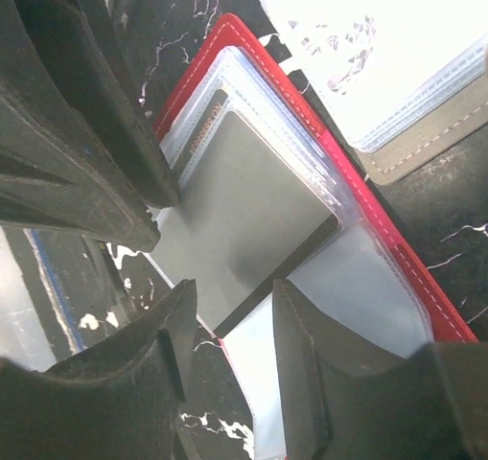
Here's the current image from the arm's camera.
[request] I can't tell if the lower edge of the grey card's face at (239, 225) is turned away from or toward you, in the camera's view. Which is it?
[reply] away
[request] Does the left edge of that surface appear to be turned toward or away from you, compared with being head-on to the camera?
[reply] away
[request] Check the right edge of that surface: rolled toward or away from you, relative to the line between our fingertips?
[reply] toward
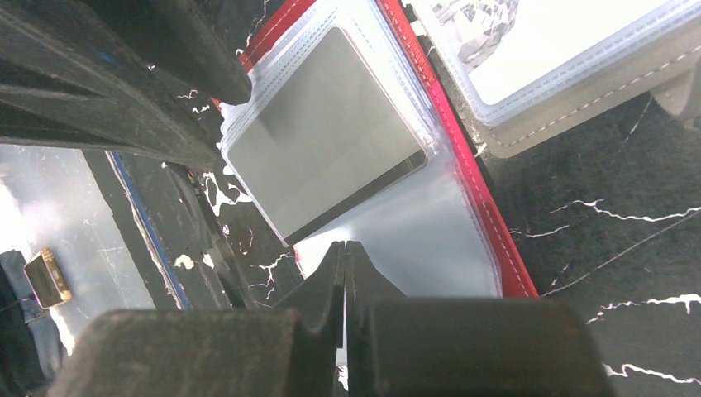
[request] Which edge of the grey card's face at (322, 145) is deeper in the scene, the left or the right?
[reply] the left edge
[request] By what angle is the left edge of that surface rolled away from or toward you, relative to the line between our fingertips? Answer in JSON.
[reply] {"direction": "away", "degrees": 31}
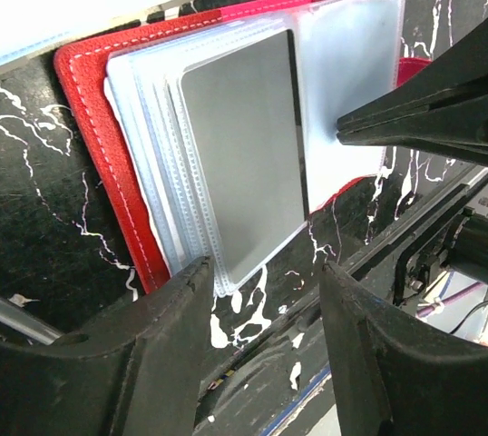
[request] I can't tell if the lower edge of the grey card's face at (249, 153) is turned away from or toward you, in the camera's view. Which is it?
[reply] away
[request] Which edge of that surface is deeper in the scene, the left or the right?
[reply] the right edge
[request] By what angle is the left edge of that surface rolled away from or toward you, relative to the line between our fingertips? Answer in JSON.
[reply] {"direction": "toward", "degrees": 47}
